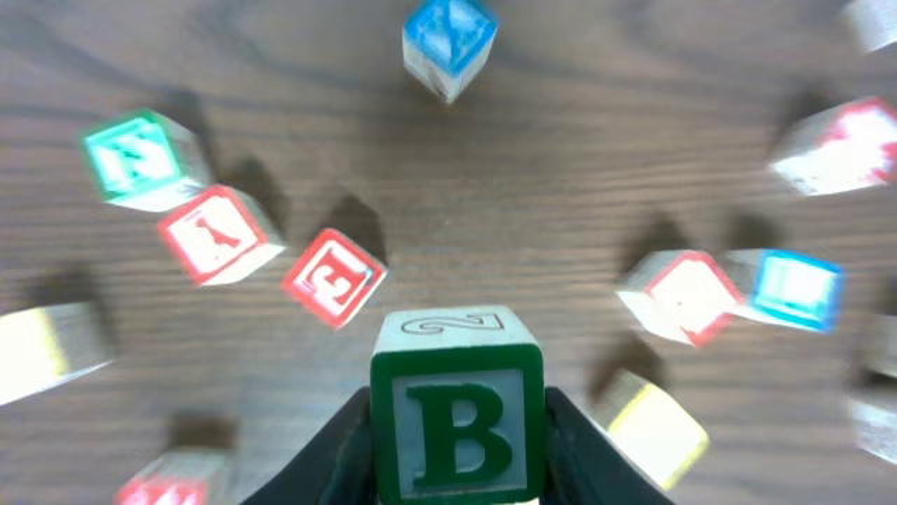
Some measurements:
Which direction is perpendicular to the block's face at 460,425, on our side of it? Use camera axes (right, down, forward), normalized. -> [0.09, 0.08, -0.99]
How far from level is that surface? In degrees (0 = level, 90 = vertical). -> 7°
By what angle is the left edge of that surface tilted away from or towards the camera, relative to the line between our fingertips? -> towards the camera by 5°
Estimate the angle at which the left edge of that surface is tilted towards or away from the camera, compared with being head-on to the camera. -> towards the camera by 7°
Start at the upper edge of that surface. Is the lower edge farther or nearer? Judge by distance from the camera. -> farther
